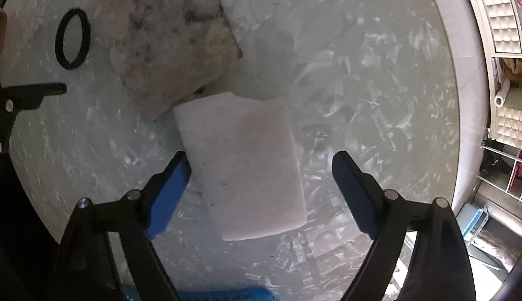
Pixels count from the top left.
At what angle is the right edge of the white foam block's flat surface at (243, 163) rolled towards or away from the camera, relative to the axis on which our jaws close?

5 degrees away from the camera.

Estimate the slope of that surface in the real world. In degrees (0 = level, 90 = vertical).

7 degrees.

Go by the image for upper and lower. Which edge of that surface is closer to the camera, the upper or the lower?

The upper edge.

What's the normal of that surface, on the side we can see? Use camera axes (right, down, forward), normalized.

(0.08, 0.24, -0.97)

